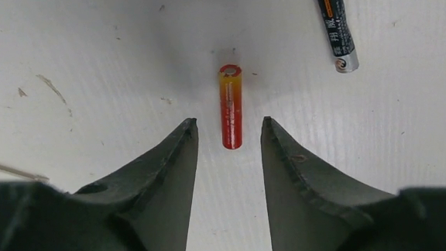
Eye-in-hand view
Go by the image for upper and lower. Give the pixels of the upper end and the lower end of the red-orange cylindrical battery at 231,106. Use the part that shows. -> 230,64 and 231,149
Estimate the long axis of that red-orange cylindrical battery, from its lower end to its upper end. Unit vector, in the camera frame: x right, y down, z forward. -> [-0.03, -0.80, -0.60]
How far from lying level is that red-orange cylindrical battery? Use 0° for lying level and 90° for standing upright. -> 2°.
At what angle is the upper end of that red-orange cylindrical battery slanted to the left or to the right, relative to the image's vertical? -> 1° left.
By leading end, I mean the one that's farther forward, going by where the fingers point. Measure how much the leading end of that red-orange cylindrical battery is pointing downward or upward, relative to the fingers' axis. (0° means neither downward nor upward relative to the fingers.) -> 70° up.
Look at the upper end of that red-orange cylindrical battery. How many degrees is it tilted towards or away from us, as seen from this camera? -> 34° towards.
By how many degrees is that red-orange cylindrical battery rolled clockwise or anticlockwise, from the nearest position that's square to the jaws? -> 0°.
